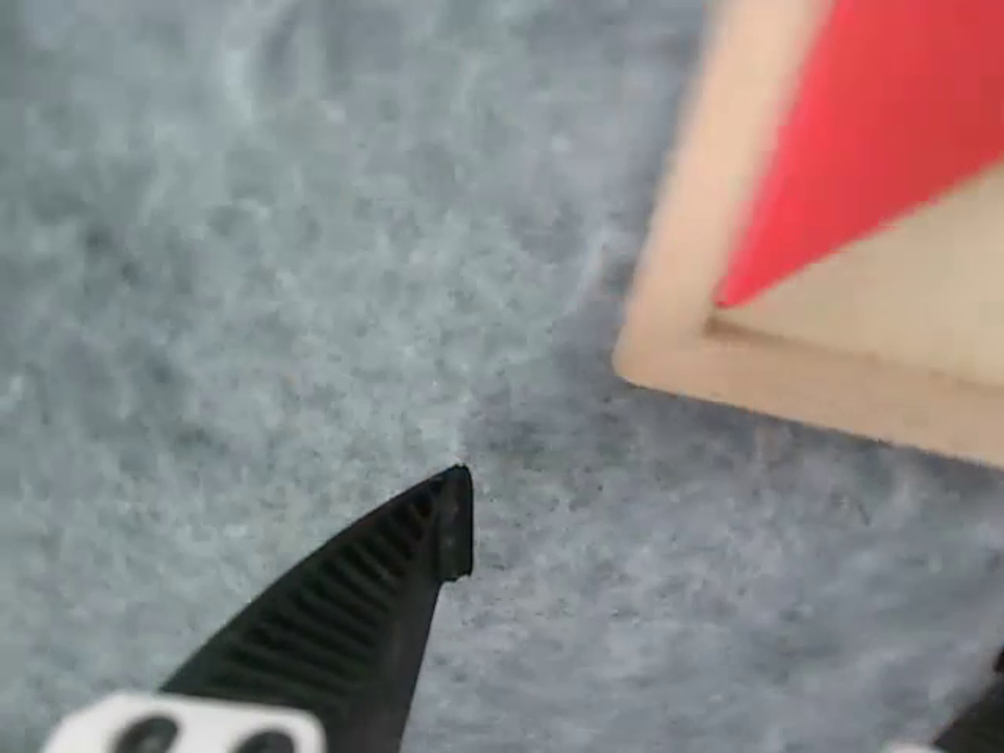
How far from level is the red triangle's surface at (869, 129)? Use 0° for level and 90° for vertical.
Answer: 4°
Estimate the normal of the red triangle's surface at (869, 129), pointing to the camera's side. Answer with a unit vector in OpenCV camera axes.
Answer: (-0.05, 0.41, -0.91)
